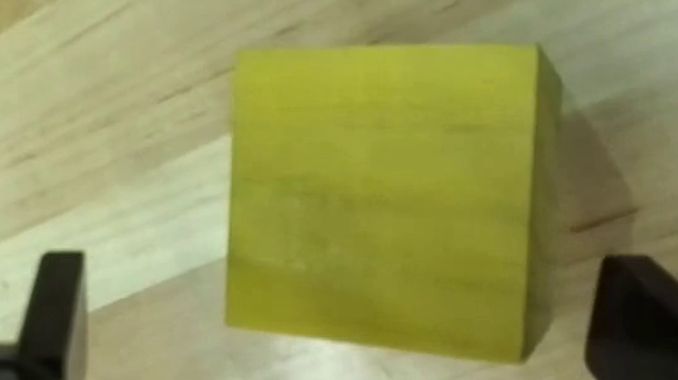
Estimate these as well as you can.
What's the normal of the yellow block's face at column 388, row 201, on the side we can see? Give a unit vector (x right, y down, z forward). x=-0.28, y=-0.02, z=-0.96
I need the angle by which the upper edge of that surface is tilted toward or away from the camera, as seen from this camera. 1 degree away from the camera
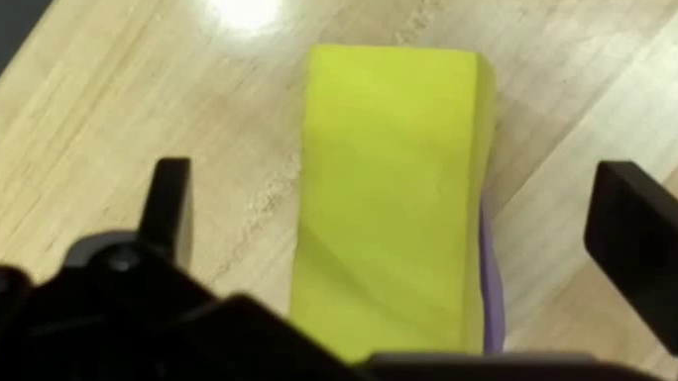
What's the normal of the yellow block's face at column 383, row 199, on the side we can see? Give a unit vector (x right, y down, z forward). x=-0.21, y=0.02, z=-0.98
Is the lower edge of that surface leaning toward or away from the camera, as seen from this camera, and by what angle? 2 degrees away from the camera
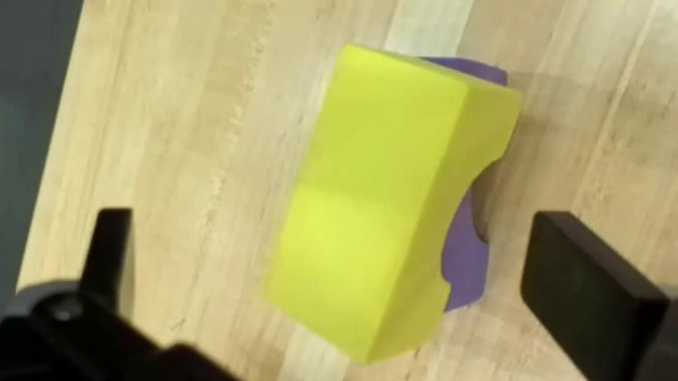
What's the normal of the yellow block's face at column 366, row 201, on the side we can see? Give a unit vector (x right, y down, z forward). x=-0.53, y=0.03, z=-0.85
